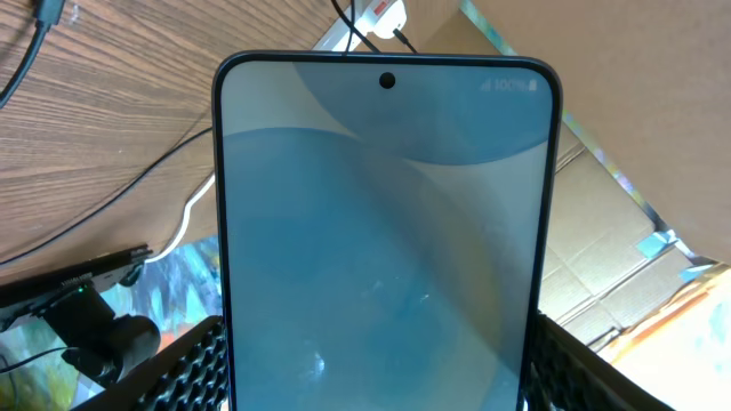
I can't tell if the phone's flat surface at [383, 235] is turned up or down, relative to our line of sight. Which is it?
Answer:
down
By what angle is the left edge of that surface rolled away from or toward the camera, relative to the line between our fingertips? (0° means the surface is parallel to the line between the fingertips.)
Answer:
away by 1°
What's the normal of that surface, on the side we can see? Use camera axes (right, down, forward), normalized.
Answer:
(-0.02, 0.21, -0.98)
